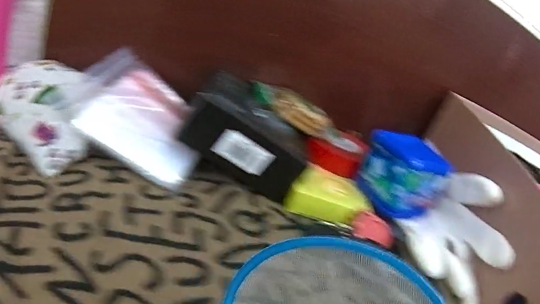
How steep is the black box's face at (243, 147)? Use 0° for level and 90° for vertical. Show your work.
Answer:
Normal (right, down, forward): [0.06, 0.39, -0.92]
Up: [0.32, -0.84, -0.44]
Result: 85°
